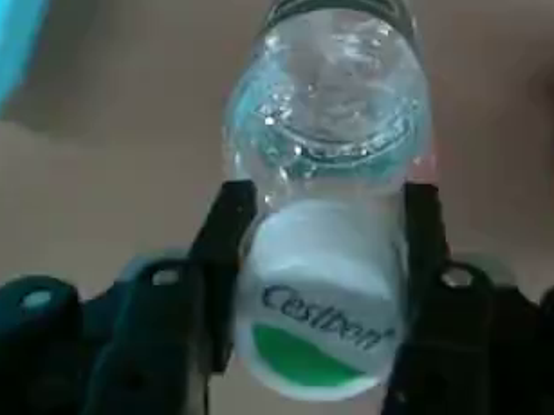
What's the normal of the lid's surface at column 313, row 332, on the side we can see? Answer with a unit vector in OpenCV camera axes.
x=-0.14, y=0.50, z=-0.86
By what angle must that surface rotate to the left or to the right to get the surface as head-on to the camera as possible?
turn it 6 deg to the right
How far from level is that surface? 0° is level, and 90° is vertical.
4 deg
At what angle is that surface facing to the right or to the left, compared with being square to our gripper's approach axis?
0 deg
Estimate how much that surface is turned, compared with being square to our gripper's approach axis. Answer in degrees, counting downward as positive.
6
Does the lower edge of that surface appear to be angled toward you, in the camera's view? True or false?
false
